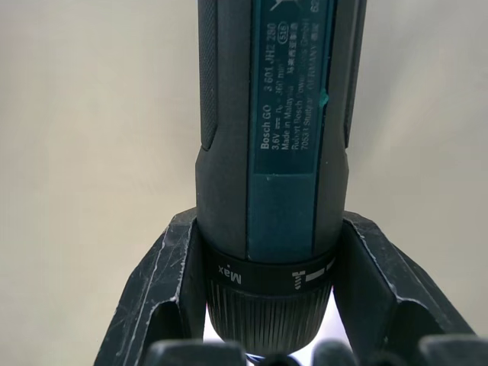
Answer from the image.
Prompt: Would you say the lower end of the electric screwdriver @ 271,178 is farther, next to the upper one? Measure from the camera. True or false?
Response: true

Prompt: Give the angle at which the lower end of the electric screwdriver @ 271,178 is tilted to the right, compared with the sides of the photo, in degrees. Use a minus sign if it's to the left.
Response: -3

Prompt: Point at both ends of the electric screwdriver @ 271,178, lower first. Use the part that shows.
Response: 262,355 and 280,0

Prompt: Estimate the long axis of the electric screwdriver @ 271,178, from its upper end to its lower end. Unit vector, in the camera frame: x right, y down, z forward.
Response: (-0.02, 0.96, 0.29)

